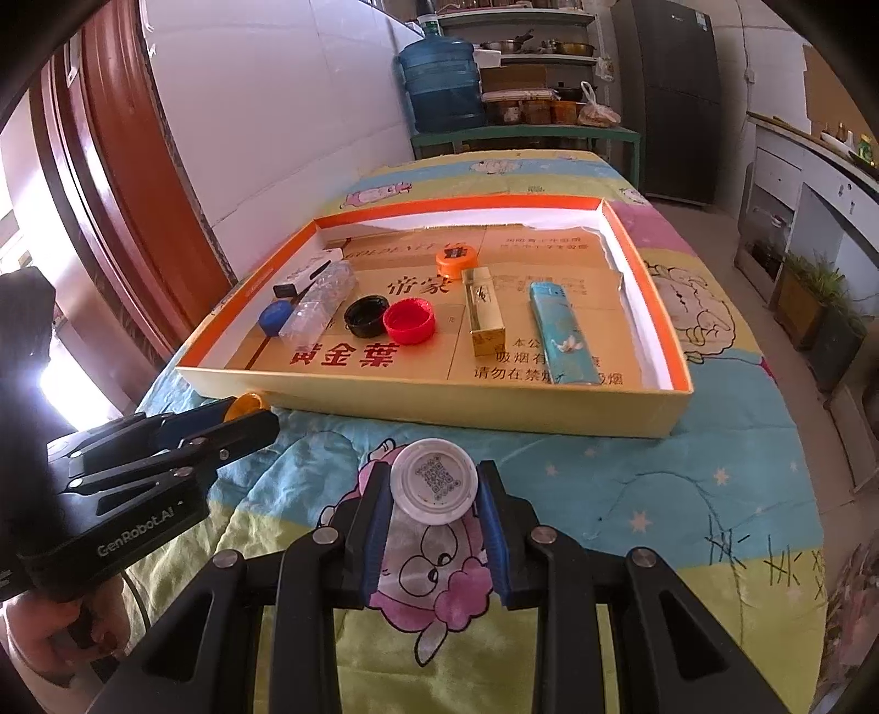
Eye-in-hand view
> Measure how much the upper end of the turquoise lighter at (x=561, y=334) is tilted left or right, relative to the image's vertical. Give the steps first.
Ends: upper (x=541, y=278); lower (x=578, y=390)
Result: 19 degrees left.
